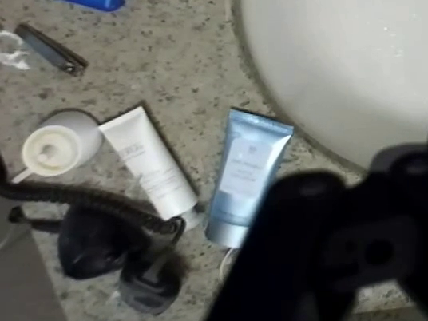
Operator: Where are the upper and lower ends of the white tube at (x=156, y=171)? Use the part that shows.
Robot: (x=119, y=116) and (x=191, y=226)
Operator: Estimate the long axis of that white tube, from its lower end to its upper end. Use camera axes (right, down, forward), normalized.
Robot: x=-0.52, y=-0.85, z=-0.03
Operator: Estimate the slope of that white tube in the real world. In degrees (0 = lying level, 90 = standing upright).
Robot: 10°
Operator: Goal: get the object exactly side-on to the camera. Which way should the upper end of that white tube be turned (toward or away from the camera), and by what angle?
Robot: 0°
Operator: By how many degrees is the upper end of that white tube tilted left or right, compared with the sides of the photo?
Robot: 33° left
